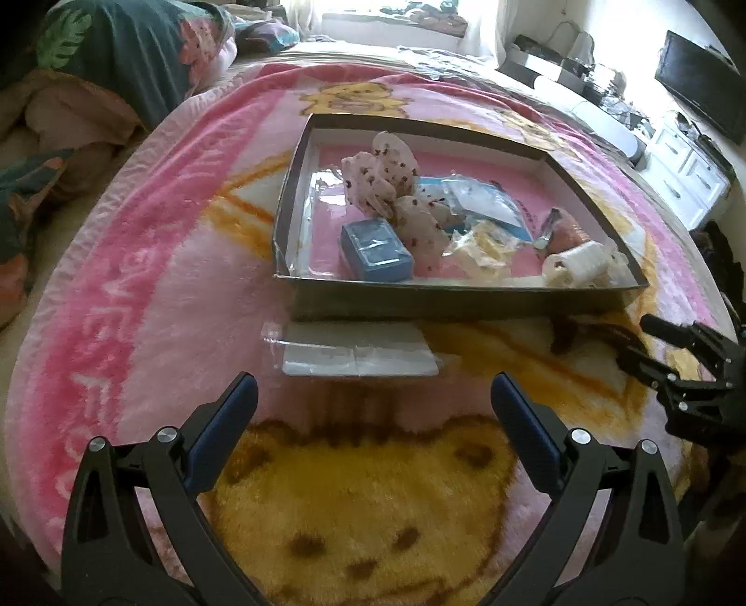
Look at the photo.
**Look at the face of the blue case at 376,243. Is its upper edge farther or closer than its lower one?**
Farther

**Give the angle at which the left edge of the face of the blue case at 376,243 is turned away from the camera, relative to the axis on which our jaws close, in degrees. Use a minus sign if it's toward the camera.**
-5

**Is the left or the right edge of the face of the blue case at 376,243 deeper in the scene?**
The right edge

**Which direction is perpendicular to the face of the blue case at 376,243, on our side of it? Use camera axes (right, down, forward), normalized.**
(0.09, -0.58, -0.81)

